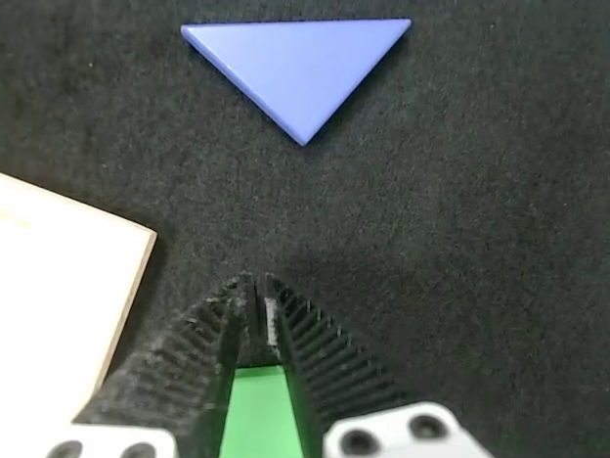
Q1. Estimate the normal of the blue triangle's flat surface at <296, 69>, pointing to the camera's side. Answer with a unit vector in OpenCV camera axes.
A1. x=0.09, y=0.07, z=-0.99

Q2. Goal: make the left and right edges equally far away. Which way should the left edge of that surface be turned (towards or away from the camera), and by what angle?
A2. Turn it 4 degrees away from the camera.

